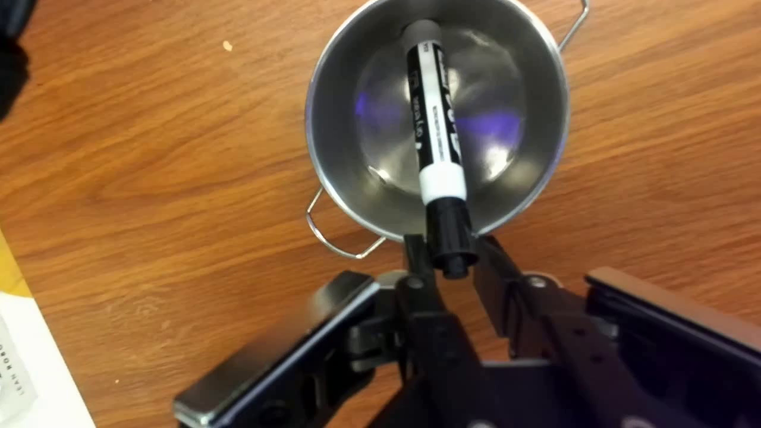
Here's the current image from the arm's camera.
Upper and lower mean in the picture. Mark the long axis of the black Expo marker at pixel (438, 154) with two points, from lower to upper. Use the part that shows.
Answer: (453, 278) and (421, 20)
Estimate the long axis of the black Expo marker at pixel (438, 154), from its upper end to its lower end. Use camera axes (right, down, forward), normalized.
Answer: x=0.07, y=0.94, z=-0.34
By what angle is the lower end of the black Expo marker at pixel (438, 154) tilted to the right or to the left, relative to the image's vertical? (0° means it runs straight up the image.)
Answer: To the right by 7 degrees.
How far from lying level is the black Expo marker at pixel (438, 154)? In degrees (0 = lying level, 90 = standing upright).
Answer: 31 degrees.
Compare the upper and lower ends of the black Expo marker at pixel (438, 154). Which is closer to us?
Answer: The lower end.
